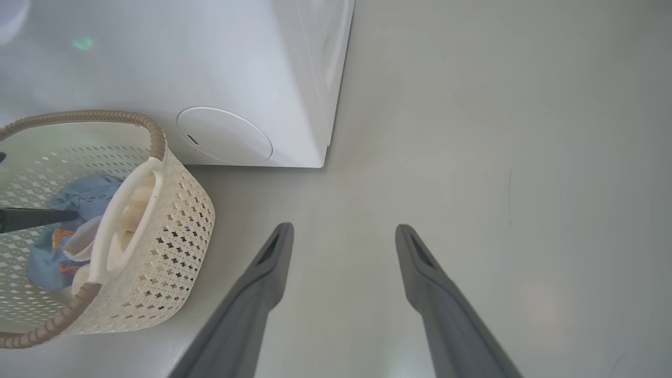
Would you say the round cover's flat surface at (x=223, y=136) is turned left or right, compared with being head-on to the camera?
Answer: Left
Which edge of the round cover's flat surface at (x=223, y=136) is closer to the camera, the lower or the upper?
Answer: Upper
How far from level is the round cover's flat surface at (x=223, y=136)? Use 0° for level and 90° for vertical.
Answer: 90 deg
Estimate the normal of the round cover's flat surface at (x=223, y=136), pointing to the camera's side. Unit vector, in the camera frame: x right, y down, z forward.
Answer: (-0.10, 0.89, -0.44)
